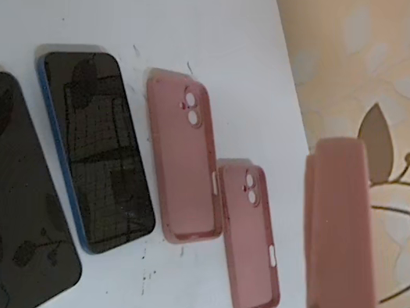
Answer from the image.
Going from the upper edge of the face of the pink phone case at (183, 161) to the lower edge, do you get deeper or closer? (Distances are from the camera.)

Closer.

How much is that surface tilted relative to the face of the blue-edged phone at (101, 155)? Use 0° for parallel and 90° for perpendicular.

1°.

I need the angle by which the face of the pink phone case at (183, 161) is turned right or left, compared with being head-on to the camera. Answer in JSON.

{"direction": "right", "degrees": 47}

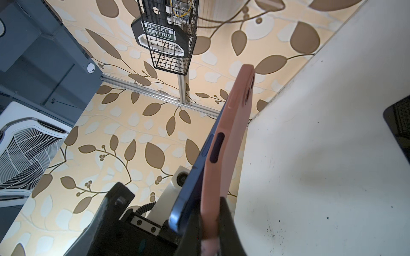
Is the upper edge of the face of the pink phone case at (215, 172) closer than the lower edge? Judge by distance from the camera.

No.

